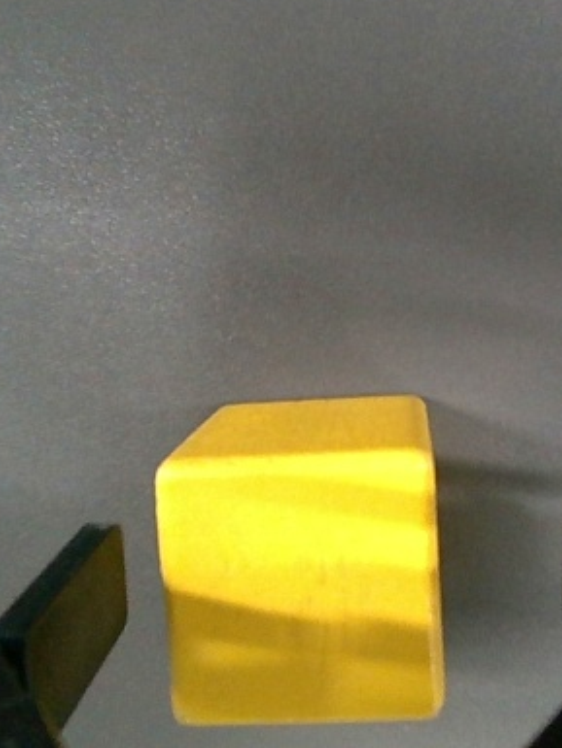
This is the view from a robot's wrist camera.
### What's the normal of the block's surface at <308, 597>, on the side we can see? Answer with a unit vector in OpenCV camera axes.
x=-0.13, y=0.16, z=-0.98

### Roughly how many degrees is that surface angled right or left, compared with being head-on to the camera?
Left by 6°.

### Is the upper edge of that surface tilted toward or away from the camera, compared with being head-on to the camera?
Toward.

